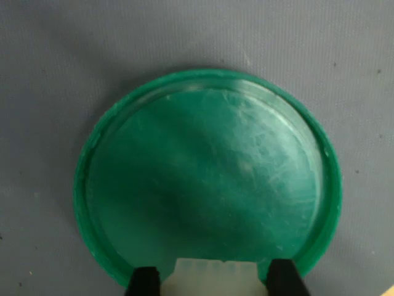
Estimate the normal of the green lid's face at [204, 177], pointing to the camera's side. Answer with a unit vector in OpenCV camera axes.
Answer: x=0.00, y=0.30, z=-0.96
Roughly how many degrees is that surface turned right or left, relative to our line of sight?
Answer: 1° right
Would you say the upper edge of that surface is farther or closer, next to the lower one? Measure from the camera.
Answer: closer
